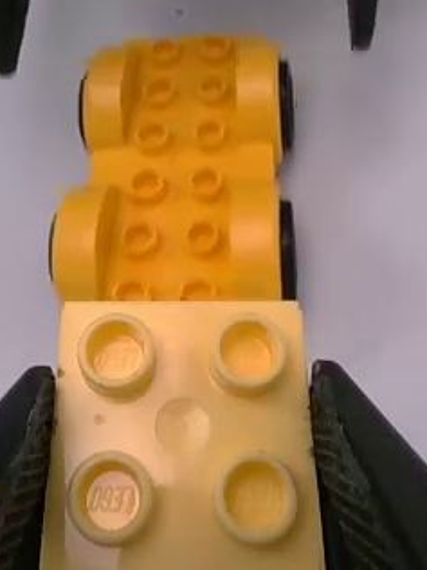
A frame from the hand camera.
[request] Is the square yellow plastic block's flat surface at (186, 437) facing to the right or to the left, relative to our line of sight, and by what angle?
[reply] to the left by 2 degrees
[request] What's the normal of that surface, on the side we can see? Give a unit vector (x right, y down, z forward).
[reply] x=-0.01, y=-0.30, z=-0.96
